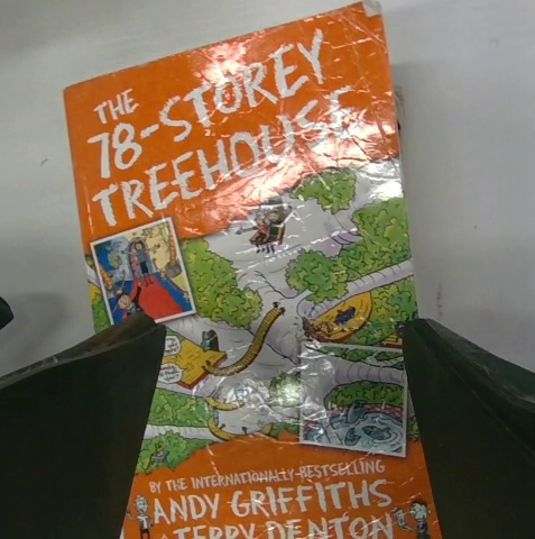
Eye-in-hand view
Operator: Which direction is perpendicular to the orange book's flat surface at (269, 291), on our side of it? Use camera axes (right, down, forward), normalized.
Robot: (-0.32, 0.07, -0.94)
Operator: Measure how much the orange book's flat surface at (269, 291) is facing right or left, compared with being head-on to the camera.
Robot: 19 degrees left.
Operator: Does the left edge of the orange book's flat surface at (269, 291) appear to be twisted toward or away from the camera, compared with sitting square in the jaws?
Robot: Away.
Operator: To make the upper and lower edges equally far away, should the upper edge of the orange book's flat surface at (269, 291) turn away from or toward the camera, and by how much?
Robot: Turn it 7 degrees away from the camera.
